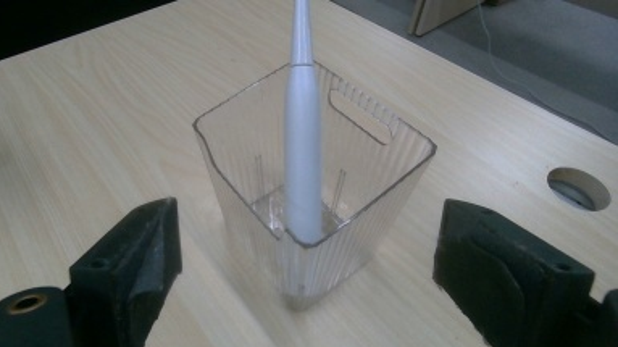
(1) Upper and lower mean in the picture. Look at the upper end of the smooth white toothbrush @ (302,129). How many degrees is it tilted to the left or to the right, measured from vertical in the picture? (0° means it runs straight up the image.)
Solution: To the left by 1°
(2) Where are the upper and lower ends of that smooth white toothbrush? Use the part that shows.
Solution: (300,0) and (303,244)
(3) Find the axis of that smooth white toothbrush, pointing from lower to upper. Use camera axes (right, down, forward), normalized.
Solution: [-0.01, -1.00, -0.01]
